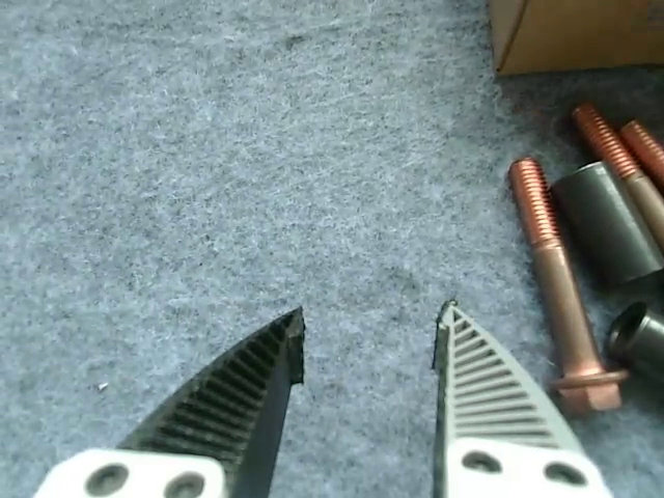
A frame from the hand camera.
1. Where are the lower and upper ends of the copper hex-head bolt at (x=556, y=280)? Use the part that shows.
(x=595, y=411) and (x=521, y=159)
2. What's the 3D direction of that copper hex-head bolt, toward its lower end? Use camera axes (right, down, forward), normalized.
x=0.13, y=0.94, z=-0.32
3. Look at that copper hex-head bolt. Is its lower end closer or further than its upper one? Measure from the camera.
Closer.
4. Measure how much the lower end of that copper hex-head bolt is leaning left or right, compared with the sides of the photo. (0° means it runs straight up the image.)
16 degrees right.
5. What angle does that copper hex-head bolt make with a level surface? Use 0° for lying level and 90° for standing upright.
5 degrees.
